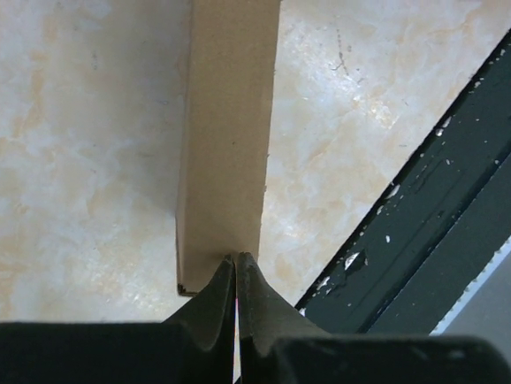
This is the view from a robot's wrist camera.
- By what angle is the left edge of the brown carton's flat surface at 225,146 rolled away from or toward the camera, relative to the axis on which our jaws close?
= 3° toward
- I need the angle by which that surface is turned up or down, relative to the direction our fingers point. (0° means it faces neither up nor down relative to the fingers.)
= 36° up
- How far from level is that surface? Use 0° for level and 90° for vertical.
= 6°
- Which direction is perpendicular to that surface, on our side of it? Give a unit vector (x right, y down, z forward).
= x=0.09, y=0.19, z=-0.98
